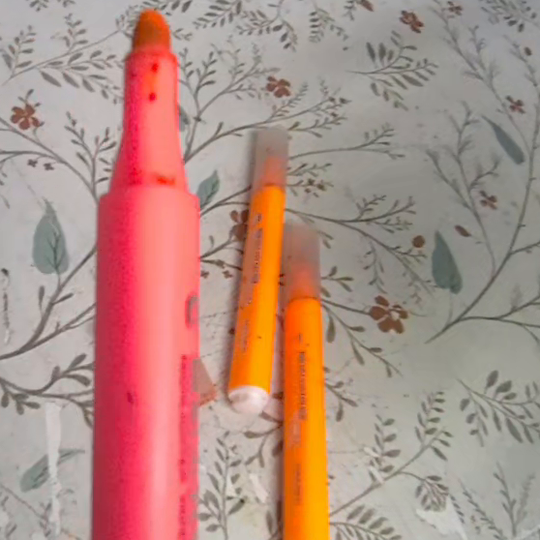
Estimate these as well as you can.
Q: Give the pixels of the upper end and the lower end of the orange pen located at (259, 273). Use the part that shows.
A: (272, 128) and (247, 414)
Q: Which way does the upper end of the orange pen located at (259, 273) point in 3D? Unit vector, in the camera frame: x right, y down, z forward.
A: (0.06, -0.82, 0.57)
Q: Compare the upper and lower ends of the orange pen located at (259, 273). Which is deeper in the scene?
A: The upper end.
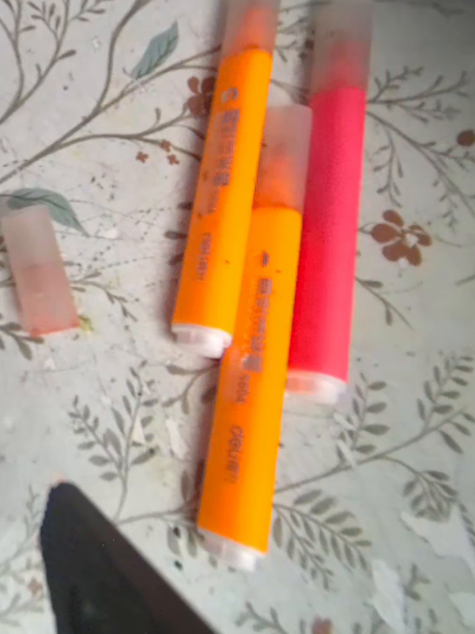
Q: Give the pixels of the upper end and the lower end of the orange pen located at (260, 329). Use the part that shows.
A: (292, 105) and (226, 563)
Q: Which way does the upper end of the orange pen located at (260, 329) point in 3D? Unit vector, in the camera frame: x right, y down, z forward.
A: (0.17, -0.94, 0.29)
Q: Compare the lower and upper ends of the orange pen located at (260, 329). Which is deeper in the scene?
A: The upper end.
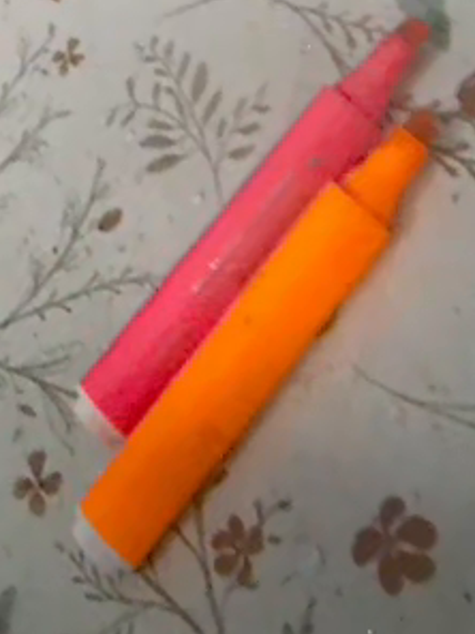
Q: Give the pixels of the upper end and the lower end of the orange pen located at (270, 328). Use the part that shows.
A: (431, 118) and (105, 542)
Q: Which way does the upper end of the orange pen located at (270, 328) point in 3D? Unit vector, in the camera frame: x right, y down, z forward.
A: (0.66, -0.75, -0.04)
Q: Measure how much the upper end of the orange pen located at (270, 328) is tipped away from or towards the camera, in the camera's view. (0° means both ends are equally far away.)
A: 2 deg towards the camera.
